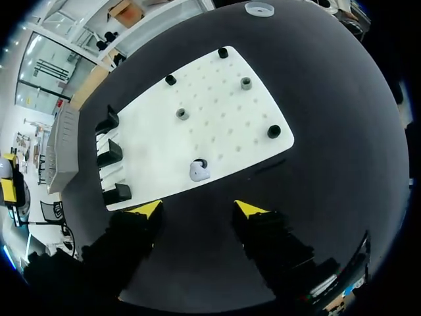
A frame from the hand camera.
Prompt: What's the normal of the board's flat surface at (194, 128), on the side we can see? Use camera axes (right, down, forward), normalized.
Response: x=-0.27, y=-0.08, z=-0.96

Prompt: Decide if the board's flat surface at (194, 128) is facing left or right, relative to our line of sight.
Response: Left

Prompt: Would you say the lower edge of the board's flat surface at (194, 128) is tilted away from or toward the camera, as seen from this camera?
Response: Toward the camera

